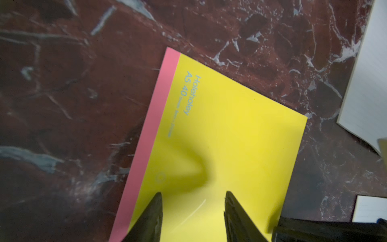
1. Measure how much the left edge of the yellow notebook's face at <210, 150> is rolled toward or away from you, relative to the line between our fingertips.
20 degrees toward me
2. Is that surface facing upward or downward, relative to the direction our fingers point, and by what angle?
22 degrees upward
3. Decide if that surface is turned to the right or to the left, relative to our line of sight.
to the right
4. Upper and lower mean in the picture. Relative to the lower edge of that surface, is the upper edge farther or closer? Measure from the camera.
closer
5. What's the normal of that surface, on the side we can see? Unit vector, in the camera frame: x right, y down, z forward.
(0.35, 0.08, -0.93)
